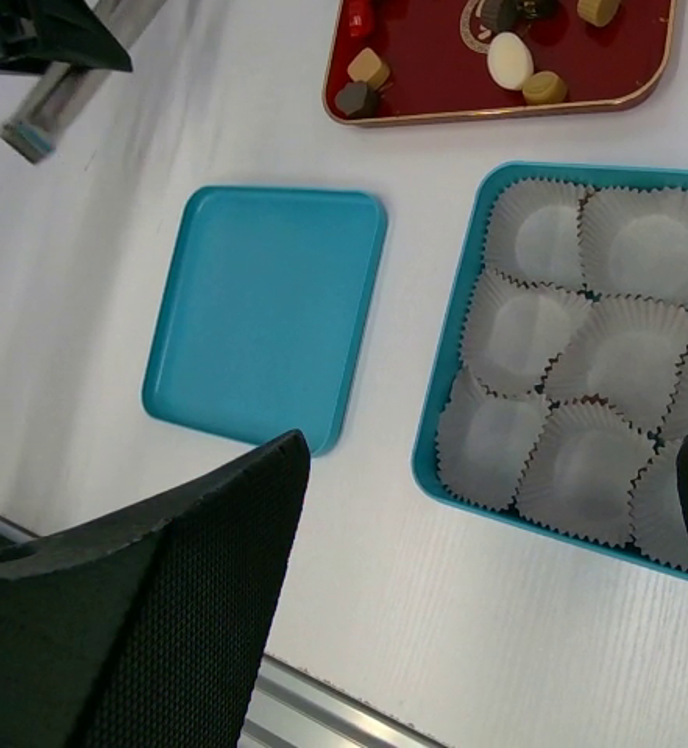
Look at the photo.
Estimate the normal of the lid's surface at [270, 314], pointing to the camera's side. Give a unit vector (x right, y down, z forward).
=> x=-0.60, y=-0.14, z=-0.79
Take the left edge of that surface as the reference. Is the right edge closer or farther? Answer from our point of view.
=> Closer.
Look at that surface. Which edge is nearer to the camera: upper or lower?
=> The lower edge.
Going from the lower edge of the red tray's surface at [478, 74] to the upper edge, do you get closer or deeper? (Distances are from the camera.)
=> Deeper.
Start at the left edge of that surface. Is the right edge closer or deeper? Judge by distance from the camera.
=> Closer.
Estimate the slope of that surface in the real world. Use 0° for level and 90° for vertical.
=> 1 degree.
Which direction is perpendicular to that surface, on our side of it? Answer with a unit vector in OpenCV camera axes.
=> x=-0.60, y=-0.15, z=-0.79
